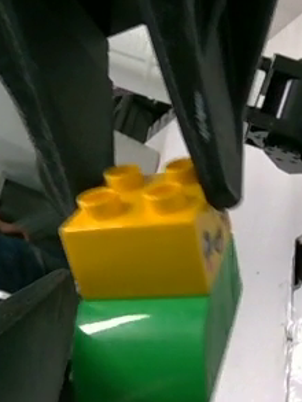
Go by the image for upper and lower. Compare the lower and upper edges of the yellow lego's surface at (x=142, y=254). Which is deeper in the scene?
Lower.
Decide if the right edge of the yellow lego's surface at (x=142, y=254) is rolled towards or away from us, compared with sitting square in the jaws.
Towards.
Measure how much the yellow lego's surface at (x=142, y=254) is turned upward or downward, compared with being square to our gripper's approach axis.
25 deg up.
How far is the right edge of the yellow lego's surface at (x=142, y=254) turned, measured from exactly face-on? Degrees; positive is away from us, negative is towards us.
-18
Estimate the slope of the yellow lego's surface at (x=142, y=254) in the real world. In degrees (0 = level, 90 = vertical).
65 deg.
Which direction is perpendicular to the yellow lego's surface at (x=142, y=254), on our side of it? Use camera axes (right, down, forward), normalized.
(-0.26, 0.39, -0.88)
